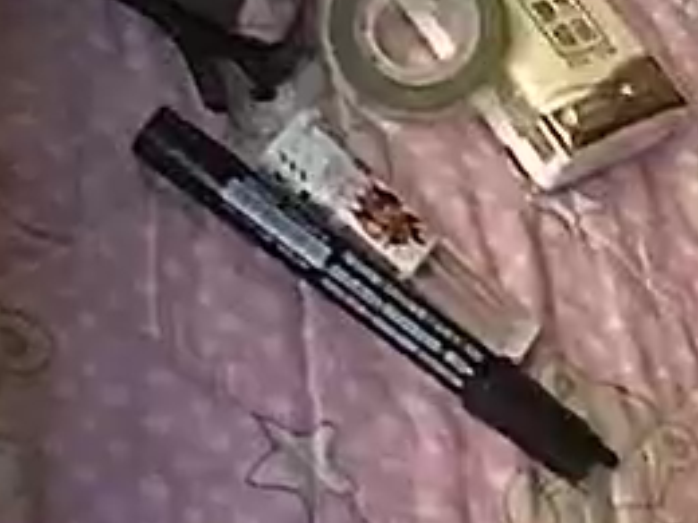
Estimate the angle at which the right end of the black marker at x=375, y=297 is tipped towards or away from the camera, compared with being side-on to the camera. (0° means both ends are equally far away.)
Away from the camera by 6 deg
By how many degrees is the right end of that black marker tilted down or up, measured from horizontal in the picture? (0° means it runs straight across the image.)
Down by 38 deg
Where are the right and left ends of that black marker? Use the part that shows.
x=601, y=476 and x=144, y=122
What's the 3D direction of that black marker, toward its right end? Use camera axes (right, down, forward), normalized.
x=0.79, y=0.60, z=0.07
